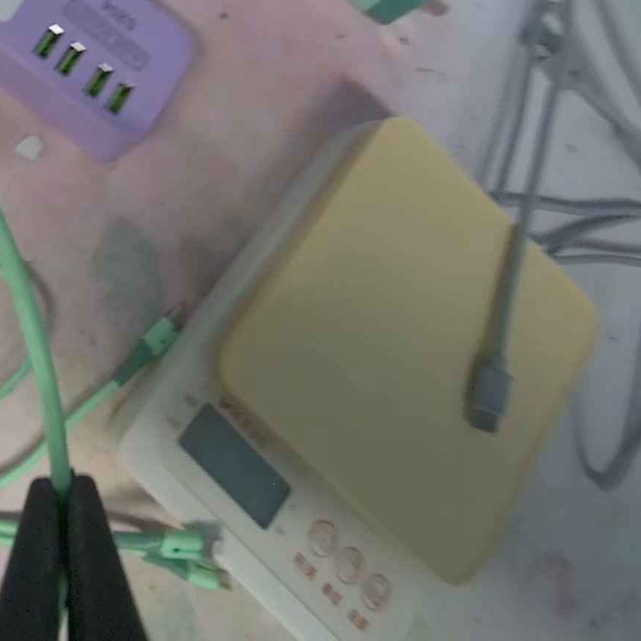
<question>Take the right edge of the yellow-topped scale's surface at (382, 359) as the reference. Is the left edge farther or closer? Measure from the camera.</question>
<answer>closer</answer>
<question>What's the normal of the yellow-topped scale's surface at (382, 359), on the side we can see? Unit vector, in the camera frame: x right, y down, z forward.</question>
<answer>(0.60, 0.04, -0.80)</answer>
